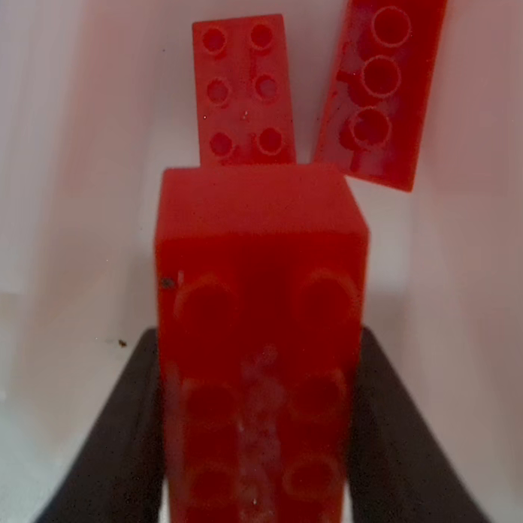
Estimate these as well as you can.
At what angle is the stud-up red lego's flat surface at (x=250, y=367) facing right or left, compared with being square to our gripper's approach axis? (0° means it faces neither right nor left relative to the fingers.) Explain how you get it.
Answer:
Normal (right, down, forward): (0.09, 0.55, -0.83)
Fingers: (-0.03, -0.72, 0.69)
Result: right by 3°
